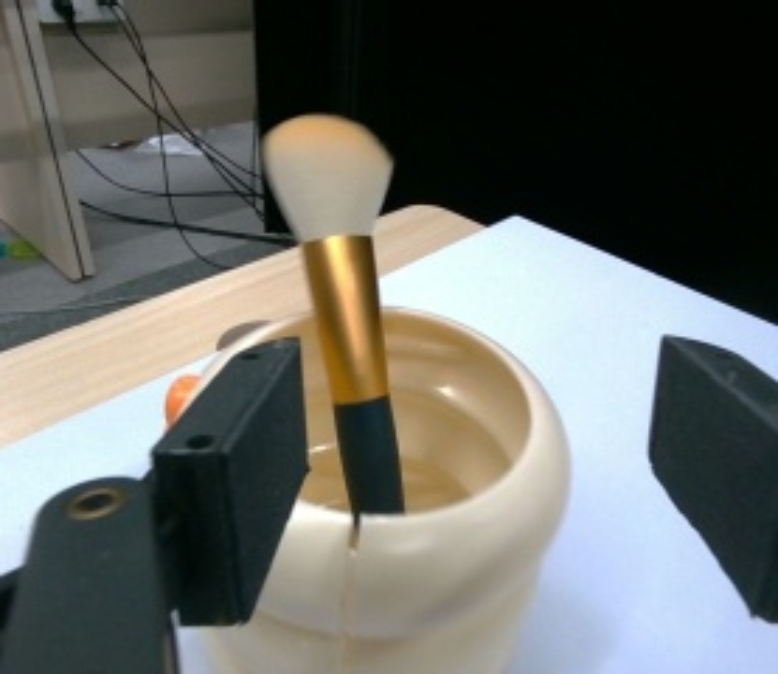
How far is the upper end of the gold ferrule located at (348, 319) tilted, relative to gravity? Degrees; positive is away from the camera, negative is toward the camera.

34

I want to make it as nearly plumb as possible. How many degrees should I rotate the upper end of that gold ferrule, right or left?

Turn it right by 13 deg.

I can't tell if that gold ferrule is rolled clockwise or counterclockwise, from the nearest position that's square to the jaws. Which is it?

Counterclockwise.

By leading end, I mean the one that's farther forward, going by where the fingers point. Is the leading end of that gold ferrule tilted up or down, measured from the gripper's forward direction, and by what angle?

Up by 75 deg.

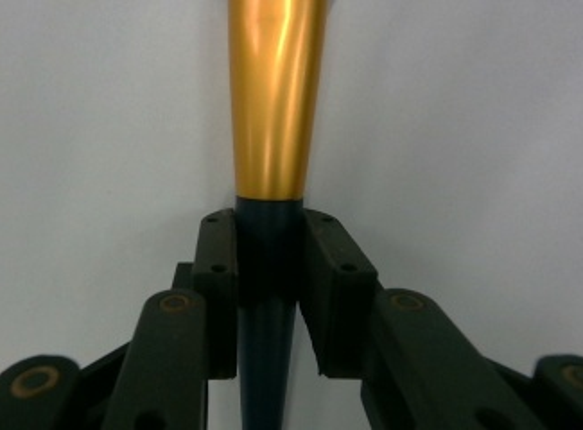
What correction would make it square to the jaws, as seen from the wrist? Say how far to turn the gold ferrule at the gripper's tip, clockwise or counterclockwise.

0 deg.

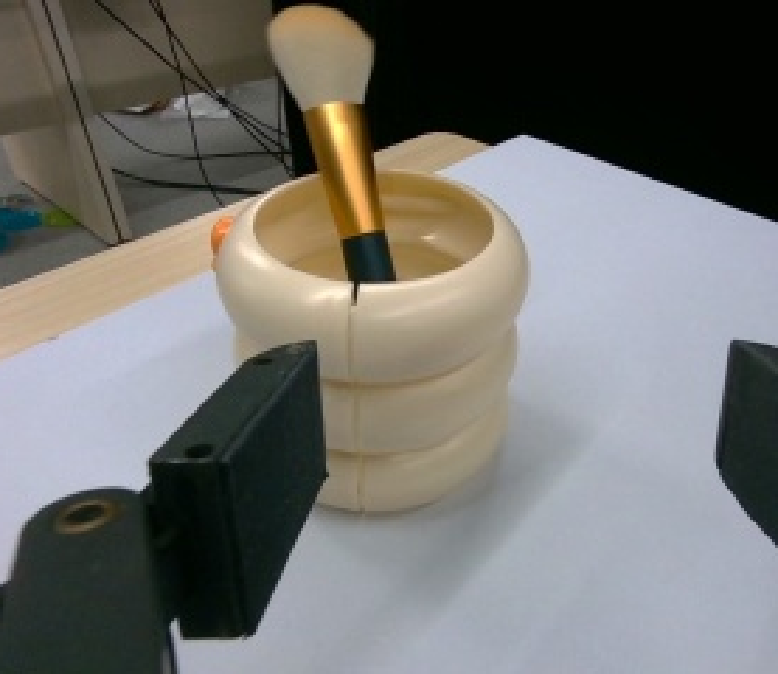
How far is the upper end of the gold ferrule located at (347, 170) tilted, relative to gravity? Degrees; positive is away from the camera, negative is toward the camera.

33

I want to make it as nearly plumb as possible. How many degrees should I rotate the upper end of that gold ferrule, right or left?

Turn it right by 12 deg.

